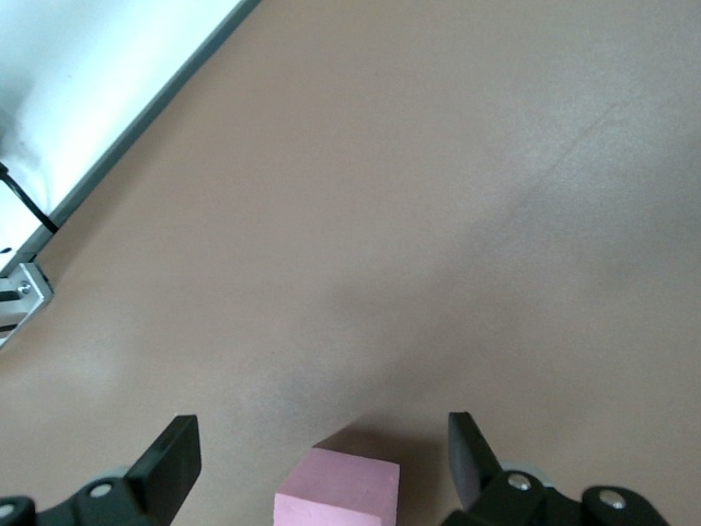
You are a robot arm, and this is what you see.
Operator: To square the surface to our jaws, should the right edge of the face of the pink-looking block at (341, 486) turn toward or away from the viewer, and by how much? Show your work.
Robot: Normal (right, down, forward): [0.04, -1.00, -0.05]
Line between the fingertips: [1.00, -0.01, 0.00]
Result: turn it toward the viewer by 3 degrees
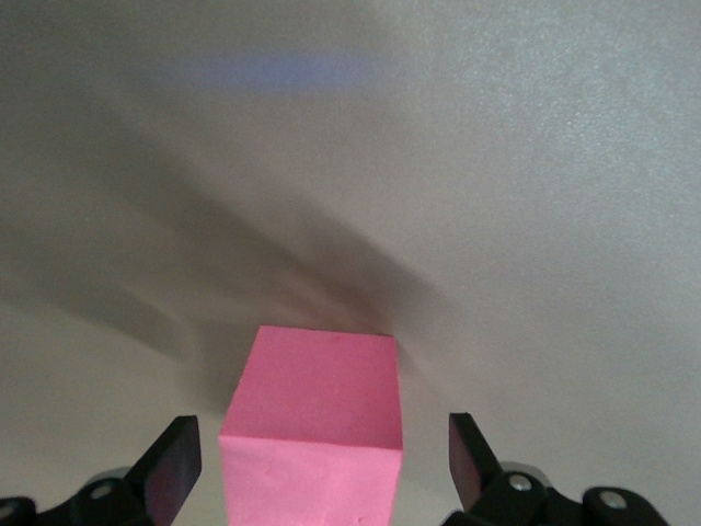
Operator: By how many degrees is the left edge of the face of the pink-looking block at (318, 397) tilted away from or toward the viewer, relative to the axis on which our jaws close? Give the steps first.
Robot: Normal (right, down, forward): [0.09, -0.89, -0.45]
Line between the fingertips: [1.00, -0.01, 0.00]
Result: toward by 6 degrees
